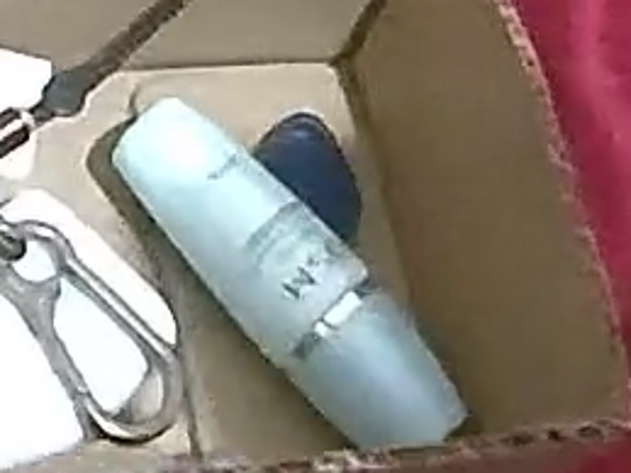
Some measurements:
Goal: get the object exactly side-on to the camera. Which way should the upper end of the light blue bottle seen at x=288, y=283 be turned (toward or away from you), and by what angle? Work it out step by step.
Ends: upper x=133, y=116; lower x=436, y=453
Axis, lower to upper (right, down, forward): (-0.69, -0.71, 0.12)
Result: turn it toward me by 7°

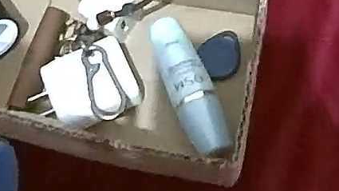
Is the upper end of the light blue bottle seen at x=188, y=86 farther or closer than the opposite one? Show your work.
Ends: upper x=160, y=18; lower x=217, y=154
Axis, lower to upper (right, down, forward): (-0.34, -0.88, 0.33)
Result: farther

